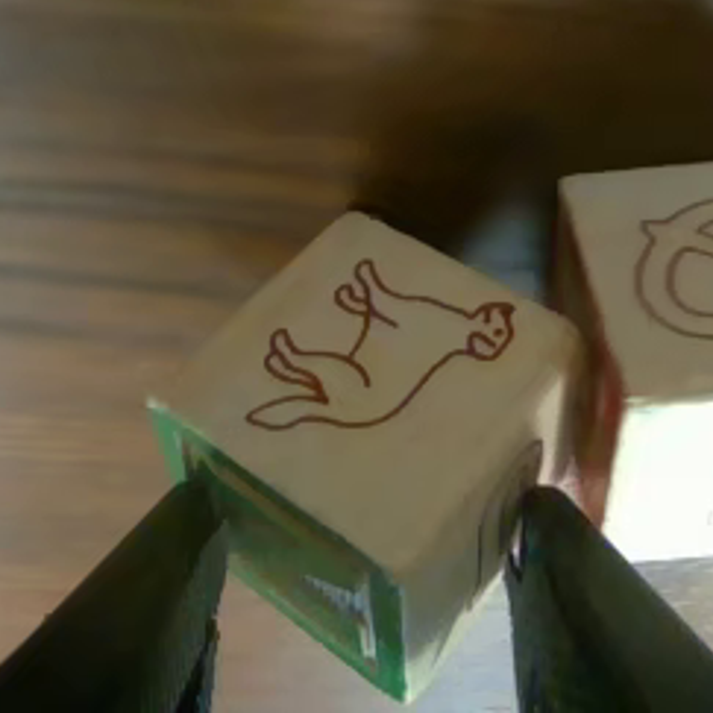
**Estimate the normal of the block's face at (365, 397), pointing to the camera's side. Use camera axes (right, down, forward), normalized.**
(-0.05, -0.50, -0.86)

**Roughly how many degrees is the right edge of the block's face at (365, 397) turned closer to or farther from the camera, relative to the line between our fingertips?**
3° closer to the camera

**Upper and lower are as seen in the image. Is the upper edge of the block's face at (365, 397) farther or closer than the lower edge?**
farther

